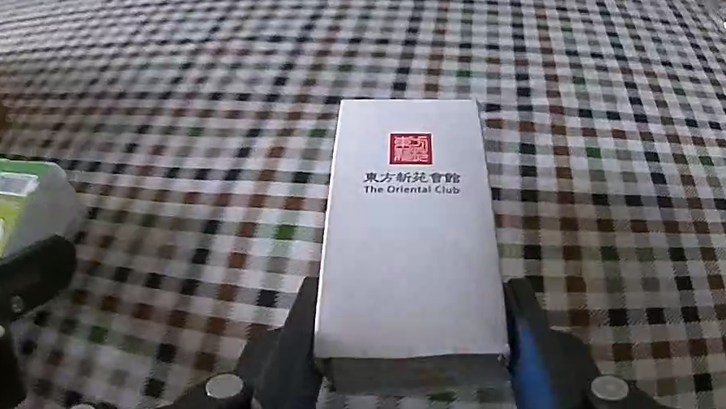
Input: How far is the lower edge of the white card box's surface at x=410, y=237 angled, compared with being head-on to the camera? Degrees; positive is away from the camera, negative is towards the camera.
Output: -31
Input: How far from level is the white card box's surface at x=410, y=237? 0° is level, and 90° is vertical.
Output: 5 degrees
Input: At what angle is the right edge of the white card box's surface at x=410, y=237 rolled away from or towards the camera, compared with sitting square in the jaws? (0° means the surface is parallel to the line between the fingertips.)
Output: Away by 2 degrees
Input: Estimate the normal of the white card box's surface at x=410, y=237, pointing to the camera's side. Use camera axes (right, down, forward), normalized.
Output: [-0.04, -0.56, -0.82]
